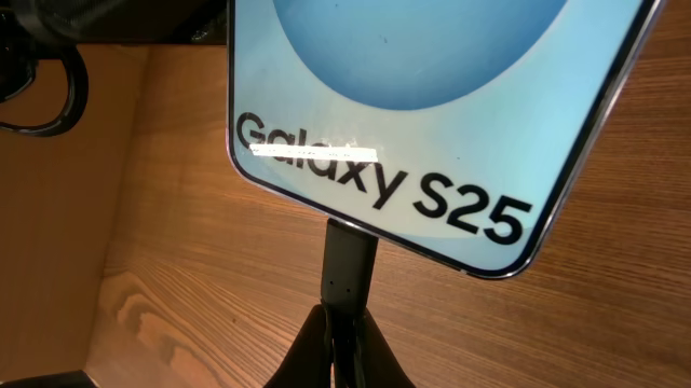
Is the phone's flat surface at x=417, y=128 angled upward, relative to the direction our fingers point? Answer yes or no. yes
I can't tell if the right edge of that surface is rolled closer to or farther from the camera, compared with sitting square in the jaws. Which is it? closer
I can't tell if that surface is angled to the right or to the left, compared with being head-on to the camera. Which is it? left
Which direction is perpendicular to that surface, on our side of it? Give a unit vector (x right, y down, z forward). (-0.43, 0.24, -0.87)
